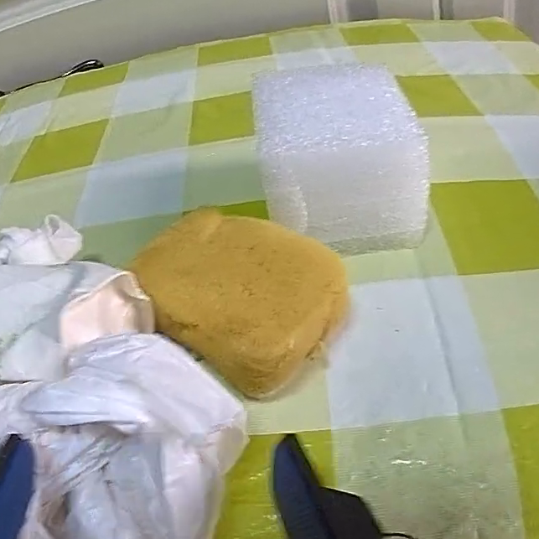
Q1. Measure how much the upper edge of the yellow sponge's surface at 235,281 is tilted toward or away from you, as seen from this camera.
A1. 41° away from me

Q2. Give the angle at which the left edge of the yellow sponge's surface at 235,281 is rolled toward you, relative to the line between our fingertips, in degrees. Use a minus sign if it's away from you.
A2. -17

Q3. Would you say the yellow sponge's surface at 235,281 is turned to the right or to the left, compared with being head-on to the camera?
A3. to the left

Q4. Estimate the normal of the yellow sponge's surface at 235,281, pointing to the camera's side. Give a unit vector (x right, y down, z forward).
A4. [-0.11, -0.67, -0.73]

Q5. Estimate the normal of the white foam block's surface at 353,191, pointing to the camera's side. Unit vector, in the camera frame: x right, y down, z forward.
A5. [0.10, 0.67, -0.73]

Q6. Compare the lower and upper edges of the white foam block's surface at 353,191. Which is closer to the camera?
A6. the upper edge

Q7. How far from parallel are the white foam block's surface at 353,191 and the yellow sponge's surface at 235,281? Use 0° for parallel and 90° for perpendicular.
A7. 85°

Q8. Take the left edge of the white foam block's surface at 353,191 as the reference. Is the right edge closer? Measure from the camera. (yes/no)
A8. no

